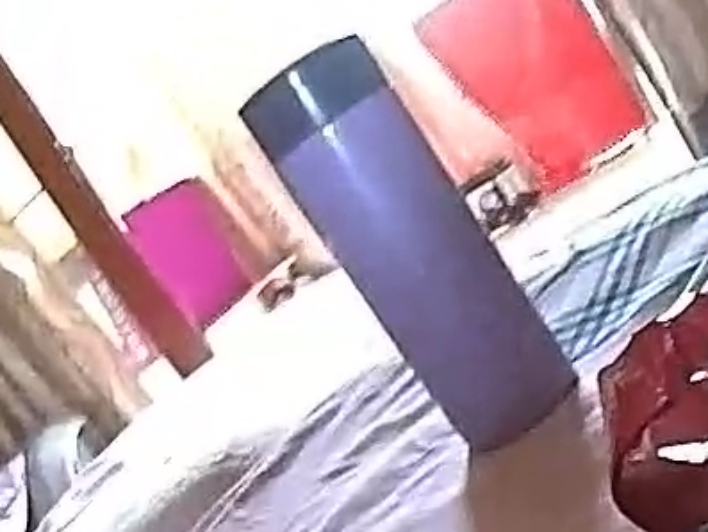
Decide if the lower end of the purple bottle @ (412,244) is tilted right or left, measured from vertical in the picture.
Right.
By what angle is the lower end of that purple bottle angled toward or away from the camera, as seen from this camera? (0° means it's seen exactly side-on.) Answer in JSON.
{"direction": "away", "degrees": 6}
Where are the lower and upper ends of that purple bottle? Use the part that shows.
(532,427) and (297,62)
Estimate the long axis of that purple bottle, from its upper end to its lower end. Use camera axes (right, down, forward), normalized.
x=0.57, y=0.82, z=0.08
